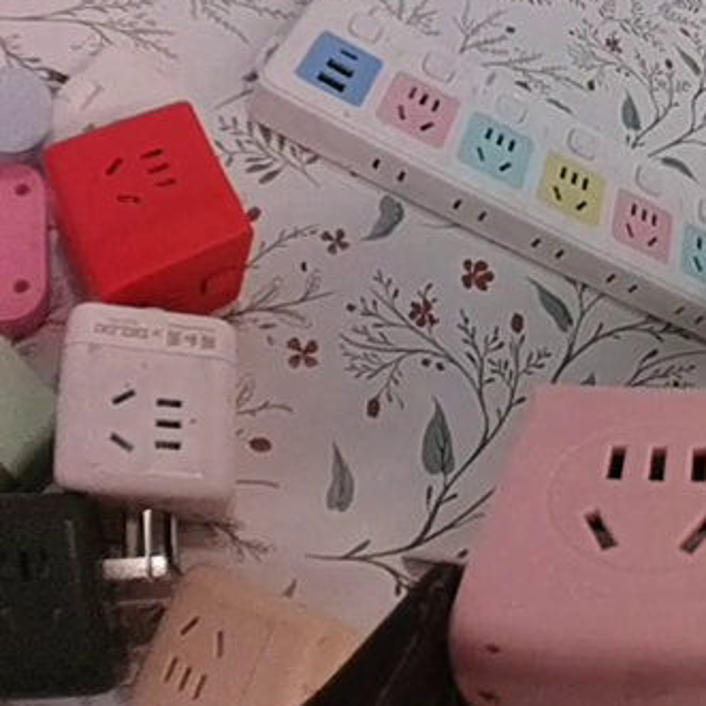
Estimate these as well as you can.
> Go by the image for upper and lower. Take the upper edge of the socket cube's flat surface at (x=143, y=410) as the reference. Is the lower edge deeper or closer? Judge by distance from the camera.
closer
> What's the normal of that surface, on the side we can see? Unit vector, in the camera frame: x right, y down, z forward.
[0.23, -0.32, -0.92]
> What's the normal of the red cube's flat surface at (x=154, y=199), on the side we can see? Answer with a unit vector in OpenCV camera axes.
[0.24, -0.35, -0.91]
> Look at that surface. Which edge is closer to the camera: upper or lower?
lower
